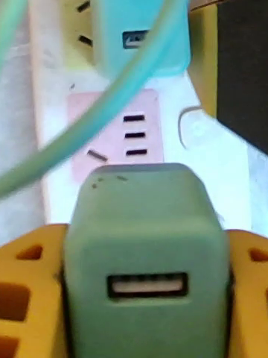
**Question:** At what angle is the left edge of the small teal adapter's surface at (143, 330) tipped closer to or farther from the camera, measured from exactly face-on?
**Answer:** 1 deg closer.

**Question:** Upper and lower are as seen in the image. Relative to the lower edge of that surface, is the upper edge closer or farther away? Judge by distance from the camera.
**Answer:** Closer.

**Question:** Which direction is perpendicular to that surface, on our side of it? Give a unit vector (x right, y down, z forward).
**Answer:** [0.00, 0.23, -0.97]

